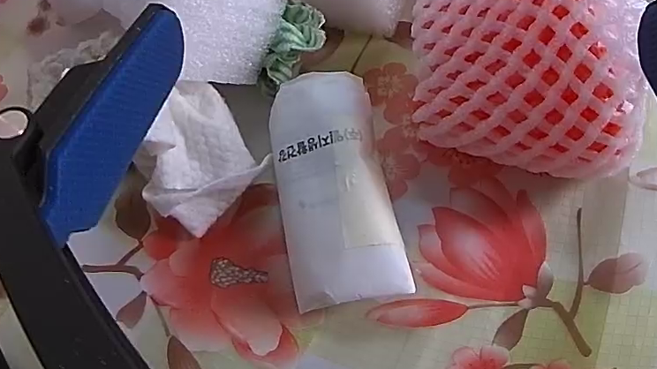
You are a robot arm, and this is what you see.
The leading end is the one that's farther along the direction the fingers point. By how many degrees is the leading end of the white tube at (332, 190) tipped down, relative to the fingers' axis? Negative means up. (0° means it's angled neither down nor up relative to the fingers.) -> -19
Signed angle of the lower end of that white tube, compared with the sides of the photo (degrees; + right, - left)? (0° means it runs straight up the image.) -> 11
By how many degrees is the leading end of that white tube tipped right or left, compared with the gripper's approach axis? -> 14 deg left
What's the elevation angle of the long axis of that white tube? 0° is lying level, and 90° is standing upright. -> 5 deg
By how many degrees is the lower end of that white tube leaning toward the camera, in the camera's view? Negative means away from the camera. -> 23
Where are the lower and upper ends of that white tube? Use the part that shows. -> (357, 305) and (312, 73)
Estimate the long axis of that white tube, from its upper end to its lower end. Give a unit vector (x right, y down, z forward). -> [0.14, 0.92, -0.38]
